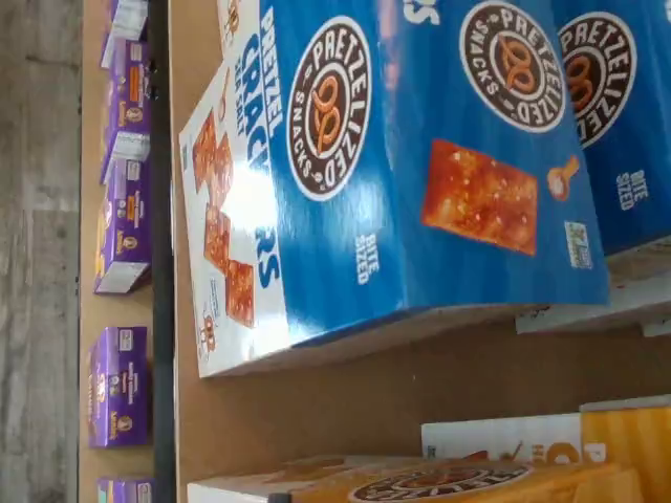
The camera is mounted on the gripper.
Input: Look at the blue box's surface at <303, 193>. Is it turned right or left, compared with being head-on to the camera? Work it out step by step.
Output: Normal (right, down, forward): (-0.88, -0.03, -0.47)
Result: left
